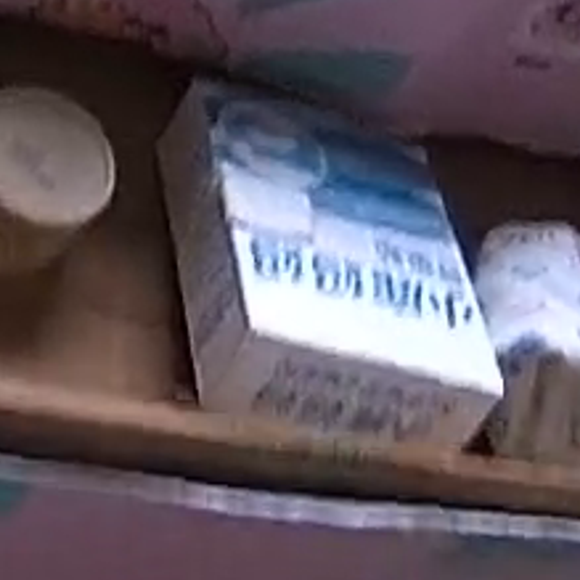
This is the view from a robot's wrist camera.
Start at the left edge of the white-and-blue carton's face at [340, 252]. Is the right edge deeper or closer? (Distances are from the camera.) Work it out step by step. Normal (right, down, forward): [0.46, -0.67, -0.58]
Result: deeper
